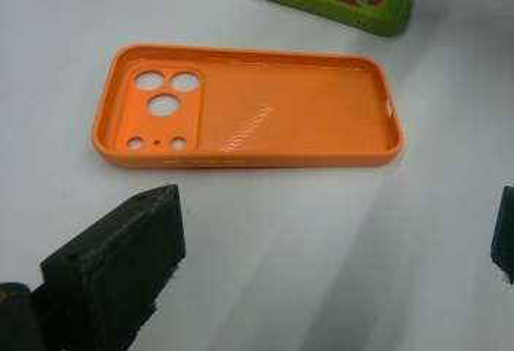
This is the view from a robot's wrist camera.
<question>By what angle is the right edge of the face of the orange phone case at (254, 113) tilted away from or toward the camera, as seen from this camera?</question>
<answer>0°</answer>
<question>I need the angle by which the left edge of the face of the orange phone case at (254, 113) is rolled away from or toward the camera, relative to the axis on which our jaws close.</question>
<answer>toward by 8°</answer>
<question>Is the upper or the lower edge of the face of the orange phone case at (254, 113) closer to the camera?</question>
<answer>lower</answer>
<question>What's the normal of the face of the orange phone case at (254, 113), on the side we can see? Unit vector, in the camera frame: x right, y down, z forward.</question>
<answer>[0.00, -0.48, -0.88]</answer>
